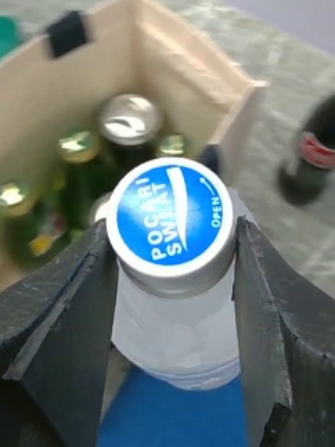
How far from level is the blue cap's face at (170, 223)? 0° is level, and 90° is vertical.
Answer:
7 deg
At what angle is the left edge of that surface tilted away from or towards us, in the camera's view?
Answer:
5 deg away
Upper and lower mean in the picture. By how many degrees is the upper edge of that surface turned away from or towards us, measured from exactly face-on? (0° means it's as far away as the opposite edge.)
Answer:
17 deg away
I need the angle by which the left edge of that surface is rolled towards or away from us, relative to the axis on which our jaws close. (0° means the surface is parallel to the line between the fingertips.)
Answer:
1 deg away
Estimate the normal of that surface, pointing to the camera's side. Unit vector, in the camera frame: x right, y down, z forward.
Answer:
[-0.08, -0.29, -0.95]
